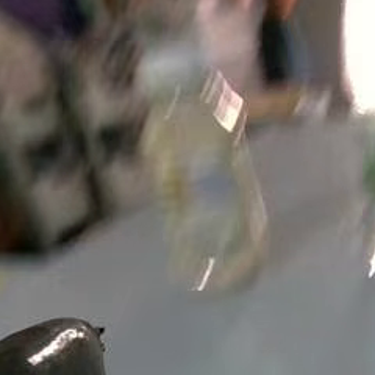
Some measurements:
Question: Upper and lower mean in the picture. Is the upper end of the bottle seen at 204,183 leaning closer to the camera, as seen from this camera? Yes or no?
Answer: yes

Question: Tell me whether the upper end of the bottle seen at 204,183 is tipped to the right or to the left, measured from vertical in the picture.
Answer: to the left

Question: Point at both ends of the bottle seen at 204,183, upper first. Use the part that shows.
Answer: 184,69 and 223,289

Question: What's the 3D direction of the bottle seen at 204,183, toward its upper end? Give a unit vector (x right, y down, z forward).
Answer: [-0.18, -0.97, -0.18]

